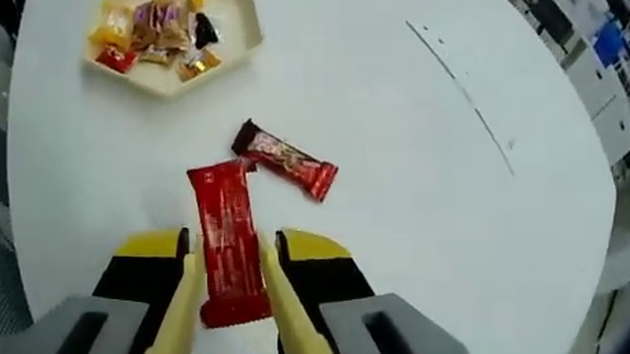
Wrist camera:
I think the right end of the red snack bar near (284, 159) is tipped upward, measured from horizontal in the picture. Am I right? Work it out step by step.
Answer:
Ends: right (331, 184); left (237, 134)
Result: No.
